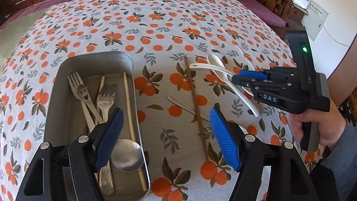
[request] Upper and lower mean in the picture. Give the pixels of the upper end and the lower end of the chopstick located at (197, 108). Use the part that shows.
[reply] (184, 56) and (207, 161)
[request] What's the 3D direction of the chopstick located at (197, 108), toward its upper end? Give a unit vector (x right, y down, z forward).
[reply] (-0.13, -0.87, 0.48)
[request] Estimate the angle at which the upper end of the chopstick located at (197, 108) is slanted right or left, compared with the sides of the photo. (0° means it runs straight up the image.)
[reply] 12 degrees left
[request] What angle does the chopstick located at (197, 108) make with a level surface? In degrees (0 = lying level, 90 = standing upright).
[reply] 1 degree
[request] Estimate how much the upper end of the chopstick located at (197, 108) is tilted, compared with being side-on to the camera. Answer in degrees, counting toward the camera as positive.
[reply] -28
